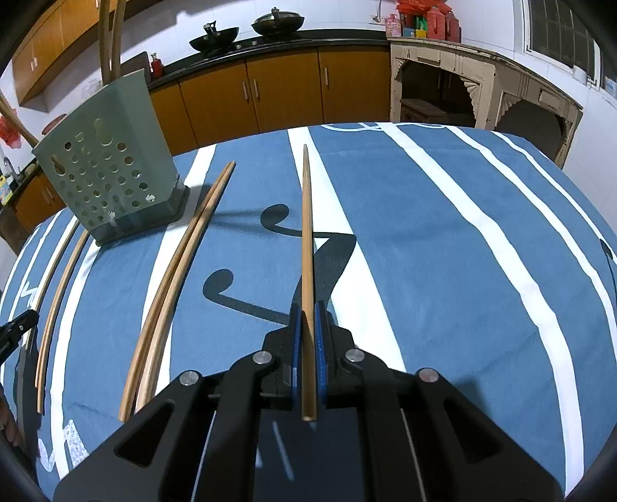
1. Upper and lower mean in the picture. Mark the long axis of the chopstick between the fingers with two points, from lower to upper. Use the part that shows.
(309, 421) and (306, 144)
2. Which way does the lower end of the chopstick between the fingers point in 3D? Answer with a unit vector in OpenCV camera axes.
[0.01, 0.76, -0.65]
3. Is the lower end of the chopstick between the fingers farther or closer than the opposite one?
closer
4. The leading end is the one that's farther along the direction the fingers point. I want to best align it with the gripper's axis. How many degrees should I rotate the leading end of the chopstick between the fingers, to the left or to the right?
turn it 1 degree right
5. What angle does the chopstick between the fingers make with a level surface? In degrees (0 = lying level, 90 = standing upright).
0 degrees
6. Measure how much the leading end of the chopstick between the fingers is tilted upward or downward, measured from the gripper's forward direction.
35 degrees up
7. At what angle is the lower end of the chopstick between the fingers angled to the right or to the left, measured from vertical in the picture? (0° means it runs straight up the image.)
1 degree right
